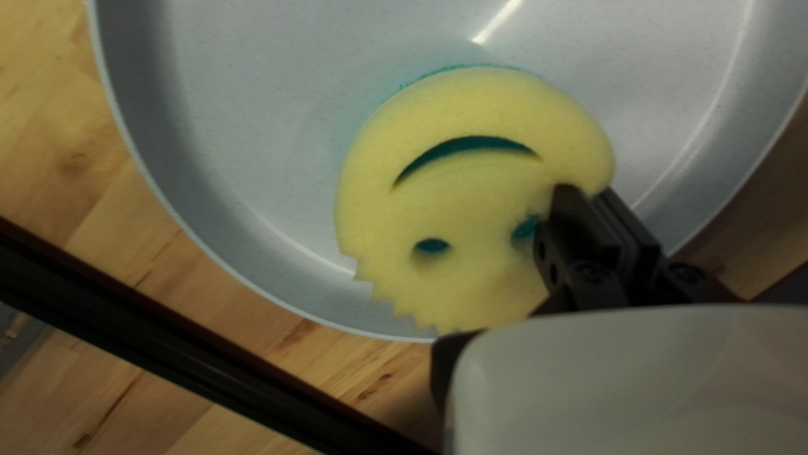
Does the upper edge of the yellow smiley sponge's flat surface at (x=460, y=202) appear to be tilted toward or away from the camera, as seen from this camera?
toward the camera

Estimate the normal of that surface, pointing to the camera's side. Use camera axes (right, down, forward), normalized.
[0.03, 0.52, -0.85]

